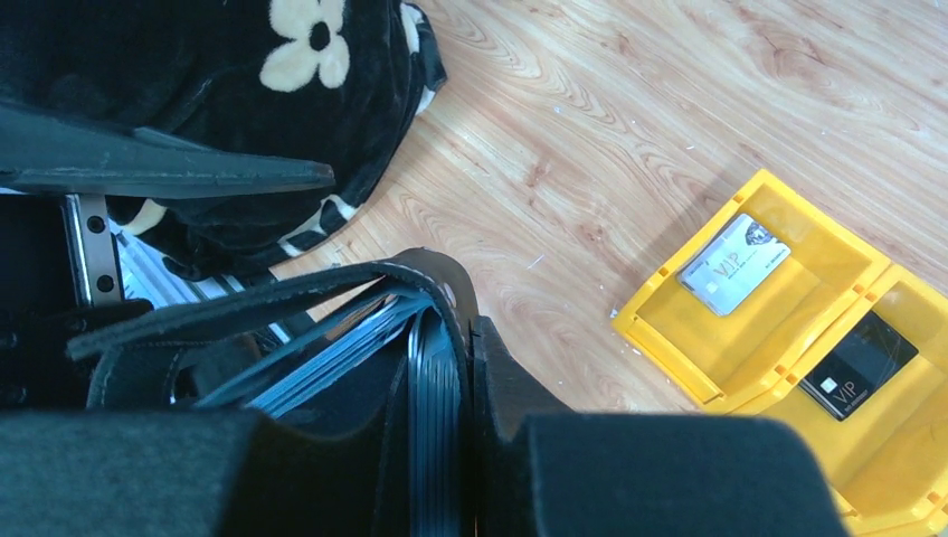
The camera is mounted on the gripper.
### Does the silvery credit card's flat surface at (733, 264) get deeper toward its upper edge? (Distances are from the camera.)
yep

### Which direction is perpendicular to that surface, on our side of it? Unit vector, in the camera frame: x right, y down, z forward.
x=-0.18, y=-0.21, z=-0.96

